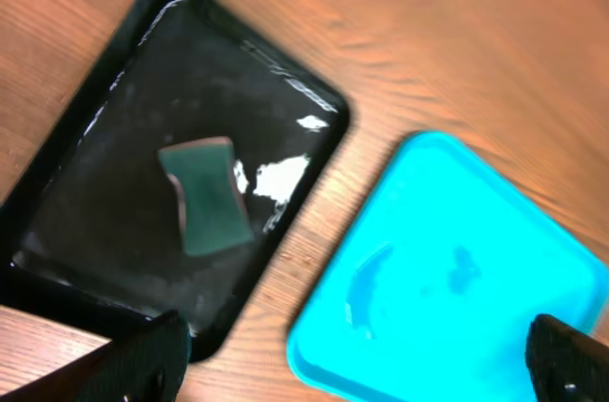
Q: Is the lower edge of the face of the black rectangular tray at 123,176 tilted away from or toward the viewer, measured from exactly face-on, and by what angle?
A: Away from the viewer by 5°.
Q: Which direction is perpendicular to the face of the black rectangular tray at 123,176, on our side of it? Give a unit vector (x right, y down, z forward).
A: (0.22, 0.13, -0.97)
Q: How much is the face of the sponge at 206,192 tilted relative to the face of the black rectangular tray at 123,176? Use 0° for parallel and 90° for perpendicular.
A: 7°.
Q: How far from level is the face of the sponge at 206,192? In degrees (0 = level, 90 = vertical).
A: 7°.
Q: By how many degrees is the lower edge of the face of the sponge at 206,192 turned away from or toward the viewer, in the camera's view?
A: Away from the viewer by 4°.
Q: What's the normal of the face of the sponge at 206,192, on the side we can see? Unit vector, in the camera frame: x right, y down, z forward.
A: (0.10, 0.10, -0.99)
